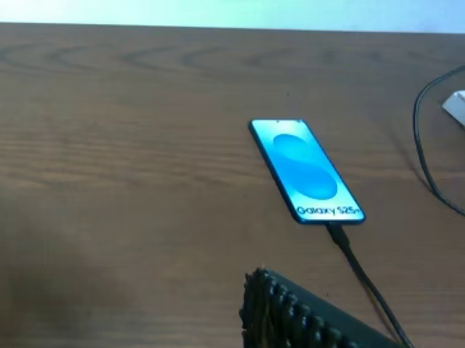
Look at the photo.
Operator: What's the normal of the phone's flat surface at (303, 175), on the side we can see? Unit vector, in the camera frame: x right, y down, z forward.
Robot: x=0.34, y=-0.65, z=-0.68
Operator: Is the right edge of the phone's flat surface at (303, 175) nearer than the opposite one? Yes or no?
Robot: No.
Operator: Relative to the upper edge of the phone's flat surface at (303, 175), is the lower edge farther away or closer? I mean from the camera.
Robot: Closer.
